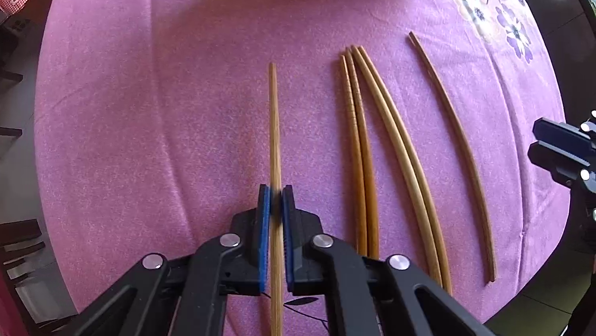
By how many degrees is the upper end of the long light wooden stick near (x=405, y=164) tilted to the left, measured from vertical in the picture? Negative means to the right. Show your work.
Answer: Ends: upper (x=353, y=46); lower (x=437, y=287)
Result: 19
